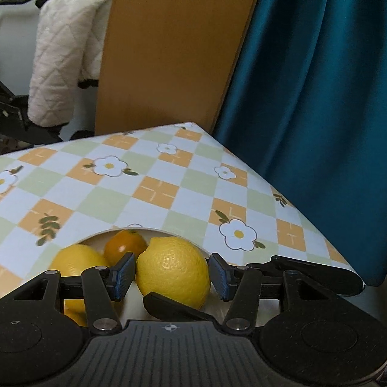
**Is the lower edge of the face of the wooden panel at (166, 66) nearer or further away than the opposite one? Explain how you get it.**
Normal (right, down, forward): [0.12, 0.68, -0.73]
Result: further away

